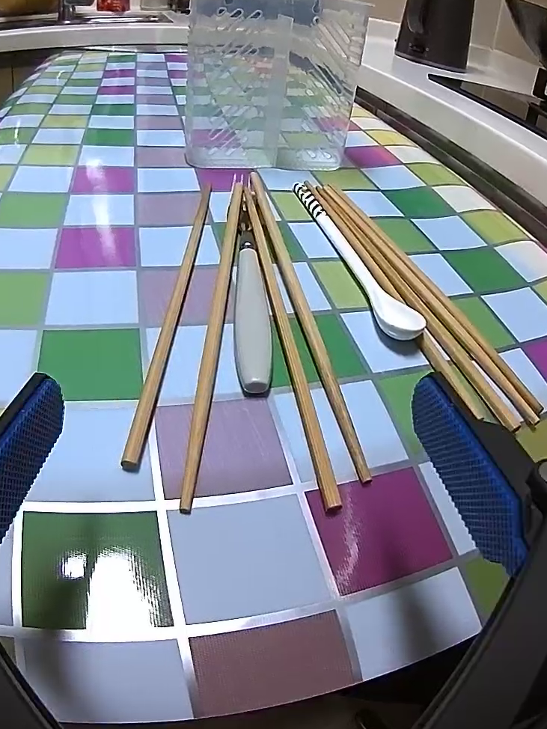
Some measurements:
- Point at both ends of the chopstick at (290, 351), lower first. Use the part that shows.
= (333, 510) and (246, 191)
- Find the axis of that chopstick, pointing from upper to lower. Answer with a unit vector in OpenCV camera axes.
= (0.18, 0.76, -0.63)
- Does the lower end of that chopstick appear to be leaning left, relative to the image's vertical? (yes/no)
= no
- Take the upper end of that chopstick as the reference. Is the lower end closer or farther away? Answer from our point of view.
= closer
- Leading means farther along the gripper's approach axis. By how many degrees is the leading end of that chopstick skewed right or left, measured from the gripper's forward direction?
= left by 7 deg
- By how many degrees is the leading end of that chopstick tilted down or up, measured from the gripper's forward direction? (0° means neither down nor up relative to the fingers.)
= up by 20 deg
